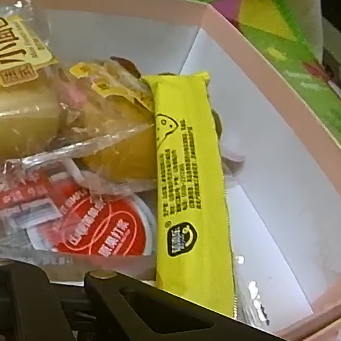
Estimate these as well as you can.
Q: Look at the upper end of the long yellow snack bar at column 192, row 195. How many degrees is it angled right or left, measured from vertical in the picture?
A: 4° left
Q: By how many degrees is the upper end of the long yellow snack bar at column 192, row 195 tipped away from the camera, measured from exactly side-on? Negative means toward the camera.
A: 31
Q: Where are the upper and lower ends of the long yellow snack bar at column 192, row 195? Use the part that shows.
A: column 176, row 71 and column 195, row 321
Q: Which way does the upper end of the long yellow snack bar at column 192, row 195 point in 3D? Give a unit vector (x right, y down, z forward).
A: (-0.07, -0.84, 0.53)
